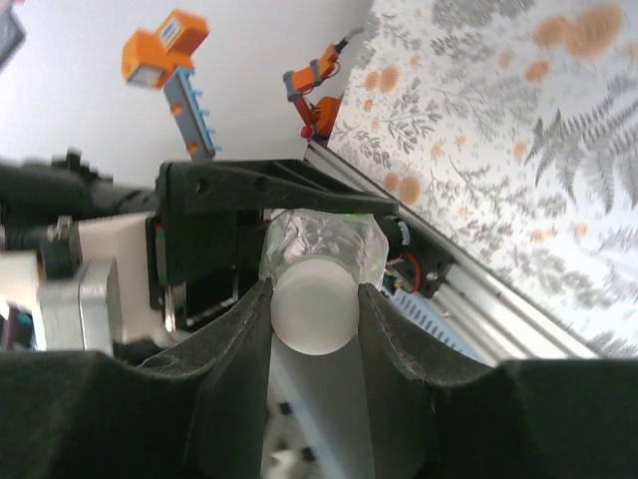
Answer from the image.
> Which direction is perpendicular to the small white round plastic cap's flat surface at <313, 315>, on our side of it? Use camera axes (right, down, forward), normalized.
[0.08, 0.13, -0.99]
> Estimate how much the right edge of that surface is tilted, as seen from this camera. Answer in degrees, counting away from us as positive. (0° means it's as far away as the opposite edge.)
4
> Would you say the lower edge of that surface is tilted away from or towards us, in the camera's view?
away
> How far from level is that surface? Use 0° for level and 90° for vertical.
61 degrees
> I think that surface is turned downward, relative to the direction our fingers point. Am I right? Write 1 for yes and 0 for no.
0
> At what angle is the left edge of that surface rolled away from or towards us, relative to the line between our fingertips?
5 degrees towards
